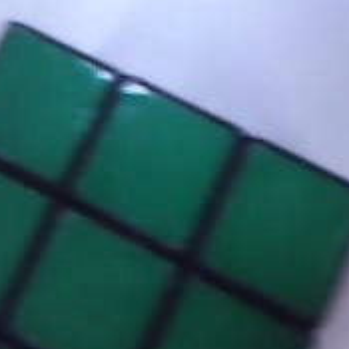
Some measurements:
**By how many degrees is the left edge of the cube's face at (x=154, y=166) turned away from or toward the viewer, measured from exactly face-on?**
5 deg away from the viewer.

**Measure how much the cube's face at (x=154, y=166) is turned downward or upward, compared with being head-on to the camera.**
2 deg upward.

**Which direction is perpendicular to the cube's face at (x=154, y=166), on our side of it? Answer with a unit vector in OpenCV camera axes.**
(-0.07, -0.03, -1.00)

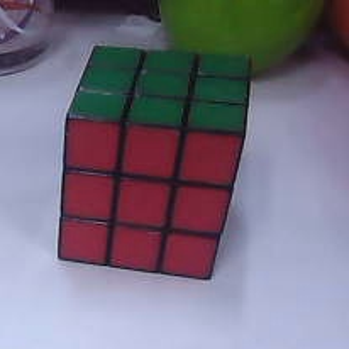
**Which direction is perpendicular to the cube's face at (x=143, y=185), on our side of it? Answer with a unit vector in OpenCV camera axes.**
(-0.08, 0.48, -0.87)

